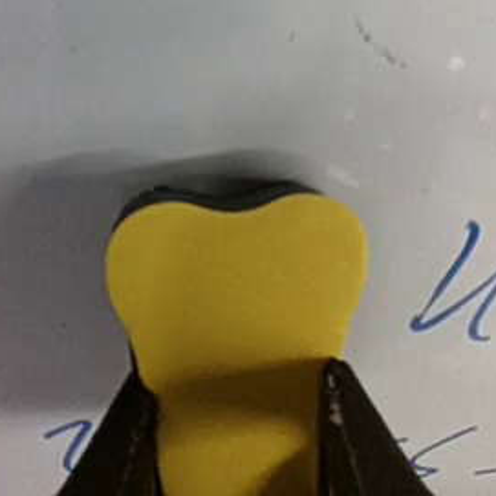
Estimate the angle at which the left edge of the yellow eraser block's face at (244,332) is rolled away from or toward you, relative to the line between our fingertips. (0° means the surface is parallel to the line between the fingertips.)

Toward by 9 degrees

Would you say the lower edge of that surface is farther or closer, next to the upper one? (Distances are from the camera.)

Farther

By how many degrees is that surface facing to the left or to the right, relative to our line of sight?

Right by 9 degrees

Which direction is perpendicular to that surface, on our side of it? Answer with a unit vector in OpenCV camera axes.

[0.17, 0.10, -0.98]

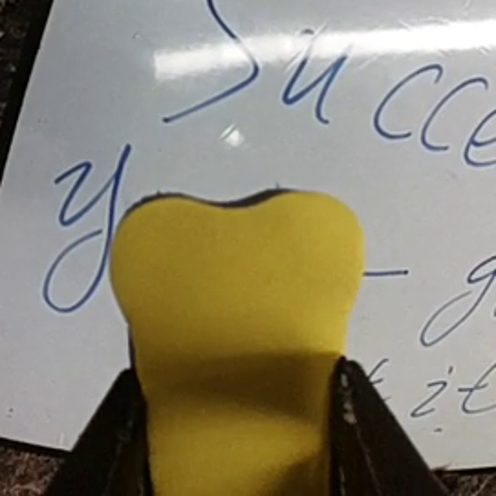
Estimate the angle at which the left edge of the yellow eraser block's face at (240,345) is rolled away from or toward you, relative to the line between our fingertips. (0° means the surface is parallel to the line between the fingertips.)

Toward by 4 degrees

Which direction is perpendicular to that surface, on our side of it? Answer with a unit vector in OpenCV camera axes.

[0.08, 0.00, -1.00]

